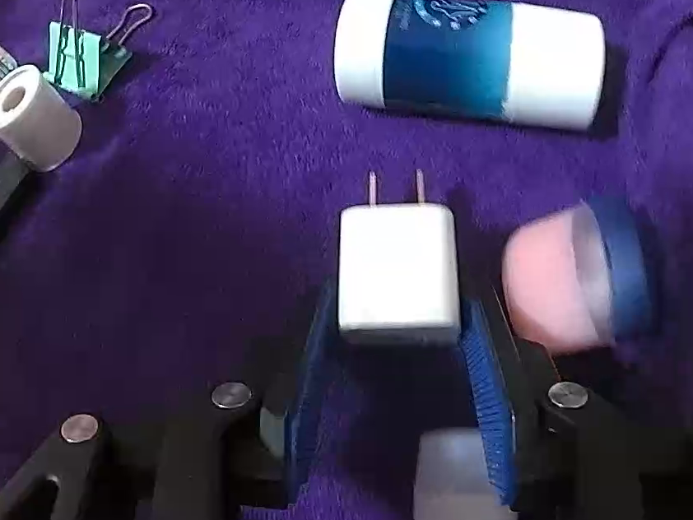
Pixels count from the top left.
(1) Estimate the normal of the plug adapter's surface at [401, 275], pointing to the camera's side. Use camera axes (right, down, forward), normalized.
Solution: [-0.17, -0.34, -0.92]
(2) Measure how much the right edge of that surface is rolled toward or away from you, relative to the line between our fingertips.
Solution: 5° toward
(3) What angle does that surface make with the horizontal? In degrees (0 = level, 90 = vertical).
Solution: 1°
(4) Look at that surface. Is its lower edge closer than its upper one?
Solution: Yep
